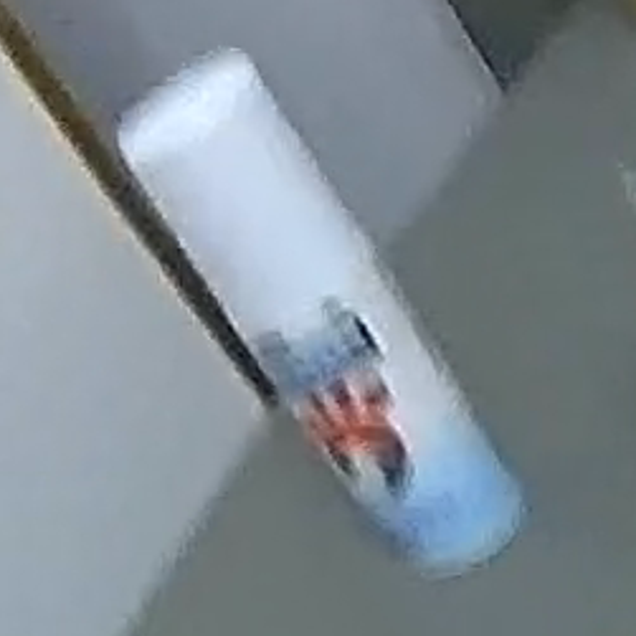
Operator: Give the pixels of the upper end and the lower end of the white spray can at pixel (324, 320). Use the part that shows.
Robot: (171, 78) and (481, 563)
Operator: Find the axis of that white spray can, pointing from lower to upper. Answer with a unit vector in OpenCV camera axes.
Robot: (-0.51, -0.79, -0.34)
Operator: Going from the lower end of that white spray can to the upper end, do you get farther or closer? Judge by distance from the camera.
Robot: closer
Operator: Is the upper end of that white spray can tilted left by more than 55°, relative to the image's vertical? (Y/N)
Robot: N
